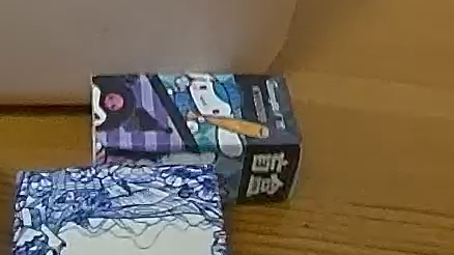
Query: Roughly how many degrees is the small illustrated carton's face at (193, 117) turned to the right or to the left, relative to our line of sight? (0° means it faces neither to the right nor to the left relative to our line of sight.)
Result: to the right by 7°
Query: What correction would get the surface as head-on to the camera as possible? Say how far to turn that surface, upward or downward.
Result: turn it downward by 38°
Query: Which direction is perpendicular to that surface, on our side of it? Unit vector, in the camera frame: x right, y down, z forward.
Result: (0.13, -0.61, -0.78)
